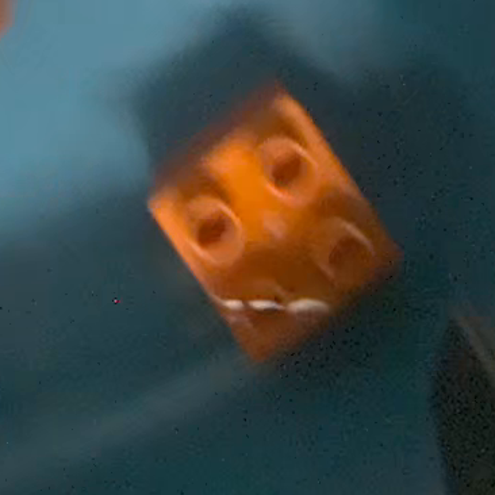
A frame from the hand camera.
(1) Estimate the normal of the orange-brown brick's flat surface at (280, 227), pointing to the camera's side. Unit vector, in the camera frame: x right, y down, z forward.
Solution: x=-0.06, y=0.27, z=-0.96
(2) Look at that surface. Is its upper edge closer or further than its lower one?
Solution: closer
